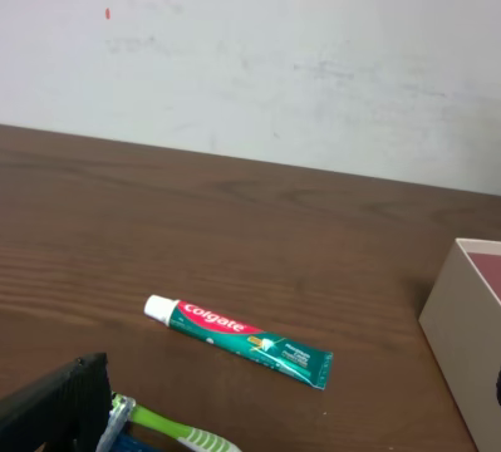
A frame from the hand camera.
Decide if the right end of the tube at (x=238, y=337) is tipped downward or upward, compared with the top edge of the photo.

Down

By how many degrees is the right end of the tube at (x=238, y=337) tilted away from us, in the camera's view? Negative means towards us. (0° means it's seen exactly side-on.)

-9

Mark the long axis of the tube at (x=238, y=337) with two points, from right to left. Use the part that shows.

(x=329, y=372) and (x=146, y=301)

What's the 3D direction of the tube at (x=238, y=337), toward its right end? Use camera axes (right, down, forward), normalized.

[0.92, 0.33, -0.21]

